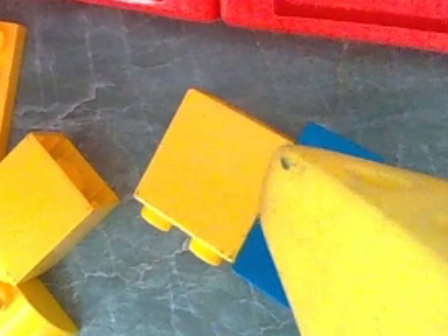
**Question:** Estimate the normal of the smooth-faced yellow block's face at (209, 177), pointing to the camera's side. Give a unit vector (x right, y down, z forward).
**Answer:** x=-0.13, y=0.05, z=-0.99

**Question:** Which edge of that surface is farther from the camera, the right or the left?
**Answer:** Left.

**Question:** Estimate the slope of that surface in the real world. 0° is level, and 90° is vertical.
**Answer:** 1 degree.

